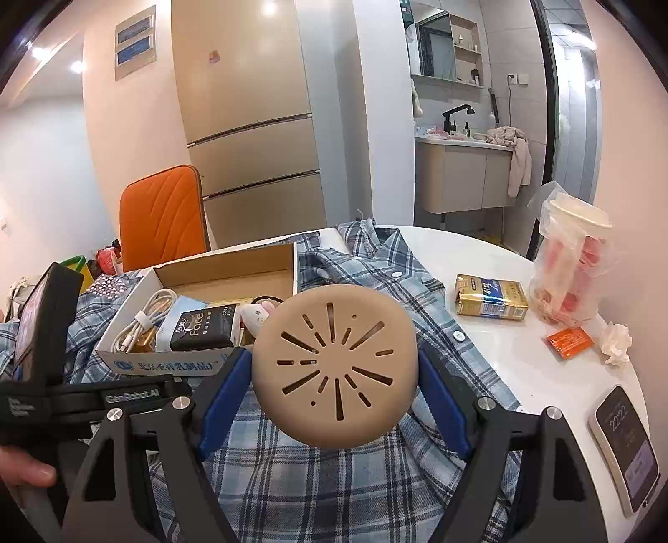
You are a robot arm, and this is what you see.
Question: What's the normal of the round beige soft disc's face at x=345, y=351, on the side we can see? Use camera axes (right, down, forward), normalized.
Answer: (-0.06, -0.56, -0.83)

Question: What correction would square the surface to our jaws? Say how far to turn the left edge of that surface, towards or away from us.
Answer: Turn it 4° towards us.

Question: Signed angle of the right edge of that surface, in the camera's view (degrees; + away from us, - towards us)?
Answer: -1

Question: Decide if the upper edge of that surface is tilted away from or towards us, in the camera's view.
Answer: Away from us.

